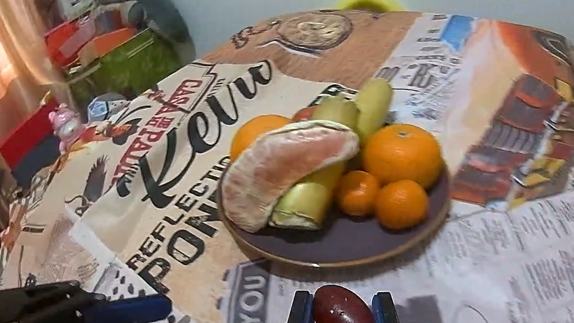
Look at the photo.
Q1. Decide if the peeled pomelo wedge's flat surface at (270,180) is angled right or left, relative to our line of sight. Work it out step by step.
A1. Normal (right, down, forward): [-0.22, 0.08, -0.97]
Result: left

